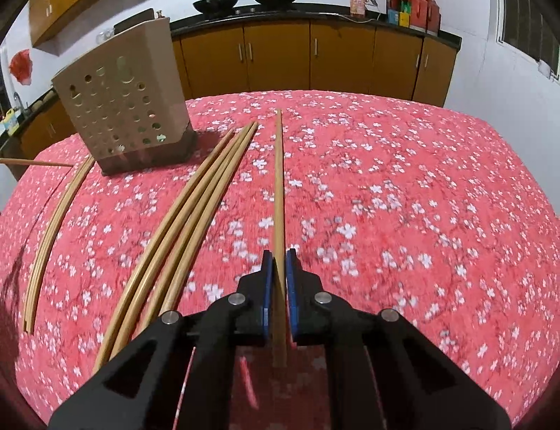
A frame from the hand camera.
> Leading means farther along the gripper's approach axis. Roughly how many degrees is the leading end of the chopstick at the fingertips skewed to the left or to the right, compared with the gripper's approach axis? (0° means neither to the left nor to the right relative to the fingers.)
0°
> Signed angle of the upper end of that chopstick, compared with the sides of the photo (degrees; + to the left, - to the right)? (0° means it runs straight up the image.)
0
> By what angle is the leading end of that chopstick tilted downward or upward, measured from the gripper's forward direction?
up by 35°
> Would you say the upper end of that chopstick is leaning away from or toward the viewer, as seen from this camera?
away
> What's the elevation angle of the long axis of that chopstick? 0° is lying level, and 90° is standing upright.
0°
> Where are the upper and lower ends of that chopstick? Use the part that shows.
(x=279, y=109) and (x=279, y=367)
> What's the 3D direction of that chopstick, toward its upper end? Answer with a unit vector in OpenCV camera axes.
(0.00, -0.80, 0.60)
